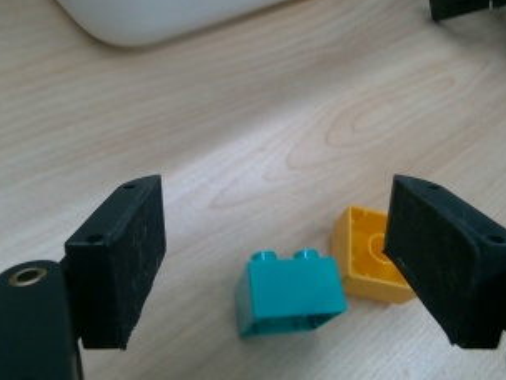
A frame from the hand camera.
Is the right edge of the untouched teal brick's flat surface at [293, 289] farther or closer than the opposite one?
farther
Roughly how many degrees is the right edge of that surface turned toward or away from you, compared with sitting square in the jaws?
away by 10°
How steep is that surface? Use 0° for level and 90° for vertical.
1°
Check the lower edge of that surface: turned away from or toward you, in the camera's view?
toward
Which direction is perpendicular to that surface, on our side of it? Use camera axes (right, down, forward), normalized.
[0.20, -0.50, -0.84]
